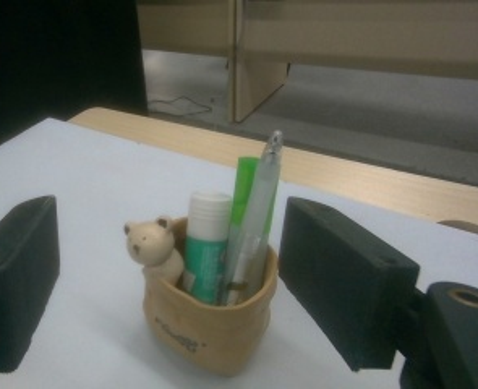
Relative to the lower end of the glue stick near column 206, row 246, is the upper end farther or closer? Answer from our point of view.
Closer.
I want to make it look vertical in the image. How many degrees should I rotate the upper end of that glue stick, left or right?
Turn it left by 5 degrees.
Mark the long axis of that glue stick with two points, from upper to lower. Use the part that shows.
column 210, row 192 and column 201, row 302
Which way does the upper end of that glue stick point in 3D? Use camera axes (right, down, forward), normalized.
(0.09, -0.98, -0.16)
